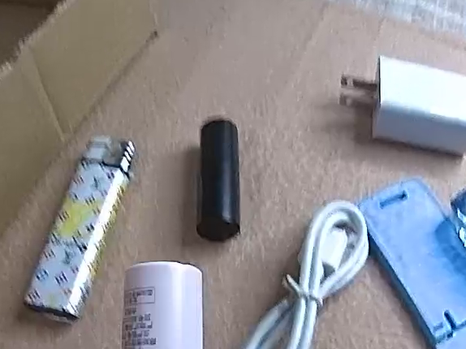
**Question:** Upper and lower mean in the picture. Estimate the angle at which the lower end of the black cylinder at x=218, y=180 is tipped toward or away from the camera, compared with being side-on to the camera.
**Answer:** Toward by 36 deg.

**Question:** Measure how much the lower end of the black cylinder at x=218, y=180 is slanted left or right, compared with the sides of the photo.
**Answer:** Right by 1 deg.

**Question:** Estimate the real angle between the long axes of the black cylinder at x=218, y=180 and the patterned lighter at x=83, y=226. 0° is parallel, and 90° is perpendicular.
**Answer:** 12 deg.

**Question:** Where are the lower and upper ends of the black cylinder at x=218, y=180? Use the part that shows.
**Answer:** x=219, y=241 and x=216, y=118

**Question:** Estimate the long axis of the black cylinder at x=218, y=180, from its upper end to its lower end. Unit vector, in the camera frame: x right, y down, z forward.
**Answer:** x=0.03, y=0.81, z=-0.58

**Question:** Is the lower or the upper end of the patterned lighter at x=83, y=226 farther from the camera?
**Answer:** Upper.

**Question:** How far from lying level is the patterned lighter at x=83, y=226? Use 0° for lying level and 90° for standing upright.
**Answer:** 0 deg.

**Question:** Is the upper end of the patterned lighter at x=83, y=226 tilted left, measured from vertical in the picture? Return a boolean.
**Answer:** False

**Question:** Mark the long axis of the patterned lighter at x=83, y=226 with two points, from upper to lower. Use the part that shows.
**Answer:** x=117, y=135 and x=51, y=317

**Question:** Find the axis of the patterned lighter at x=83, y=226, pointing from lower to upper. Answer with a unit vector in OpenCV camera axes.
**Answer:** x=0.17, y=-0.79, z=0.59

